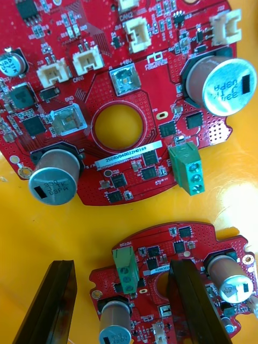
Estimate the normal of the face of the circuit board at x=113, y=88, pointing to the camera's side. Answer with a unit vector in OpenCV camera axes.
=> x=0.12, y=0.54, z=-0.83
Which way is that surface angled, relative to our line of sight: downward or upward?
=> down
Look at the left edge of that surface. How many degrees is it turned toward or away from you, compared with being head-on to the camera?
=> toward by 3 degrees
